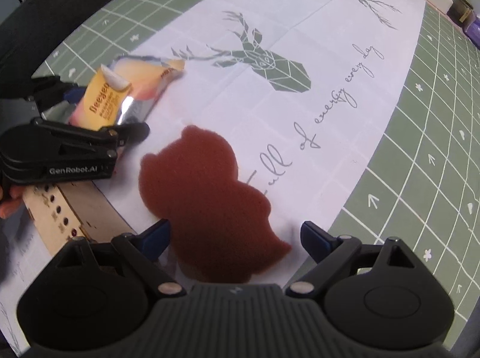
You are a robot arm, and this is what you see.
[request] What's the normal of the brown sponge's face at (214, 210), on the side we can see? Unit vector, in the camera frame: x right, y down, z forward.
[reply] x=-0.05, y=-0.23, z=-0.97
